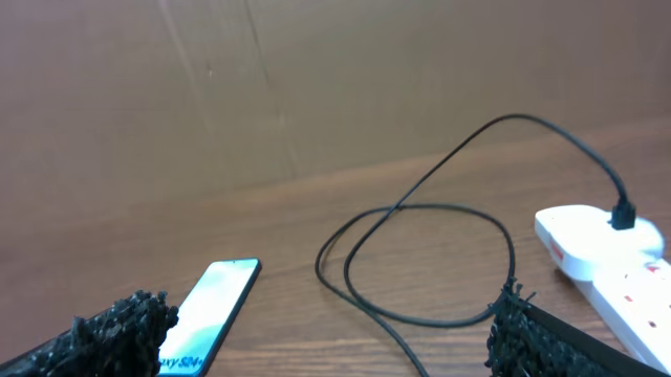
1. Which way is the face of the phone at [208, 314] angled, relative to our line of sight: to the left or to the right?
left
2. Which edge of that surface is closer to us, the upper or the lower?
lower
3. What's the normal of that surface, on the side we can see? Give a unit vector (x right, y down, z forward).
(-0.25, -0.86, -0.43)
